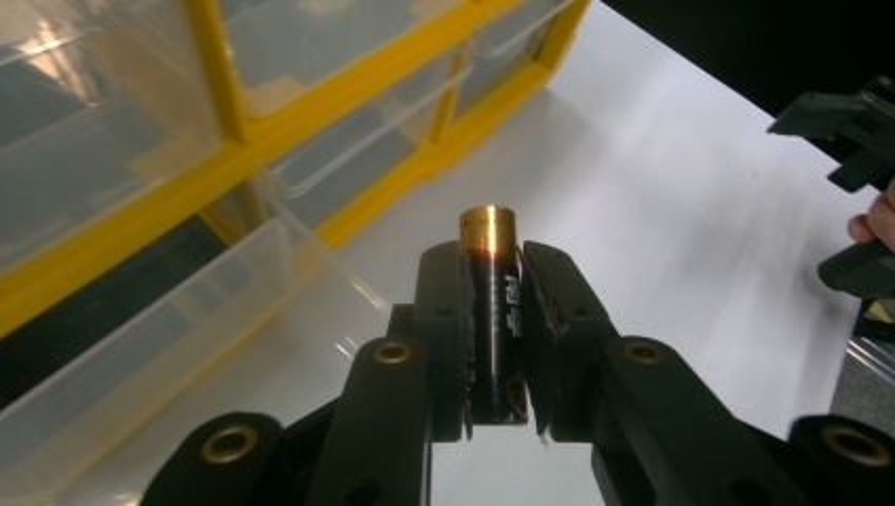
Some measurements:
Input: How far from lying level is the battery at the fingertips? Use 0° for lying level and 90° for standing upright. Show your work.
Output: Ends: upper column 487, row 205; lower column 500, row 423
Axis, lower to upper (right, down, forward): x=0.00, y=-0.84, z=0.54
Up: x=0.22, y=-0.43, z=-0.87
Result: 6 degrees
